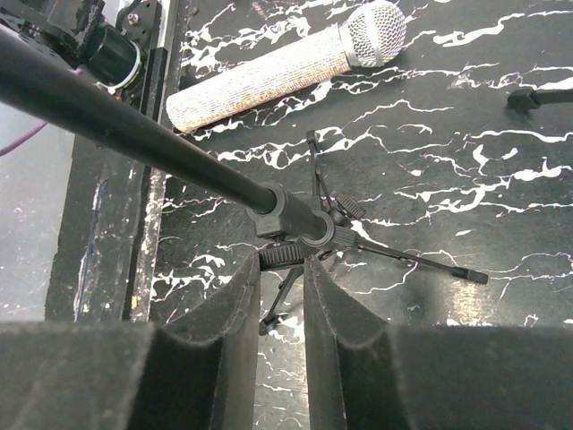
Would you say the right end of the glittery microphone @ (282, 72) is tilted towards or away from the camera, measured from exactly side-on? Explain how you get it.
Ends: right (405, 24); left (169, 118)
Axis, left to right (right, down, forward): (0.90, -0.21, -0.37)
Result: towards
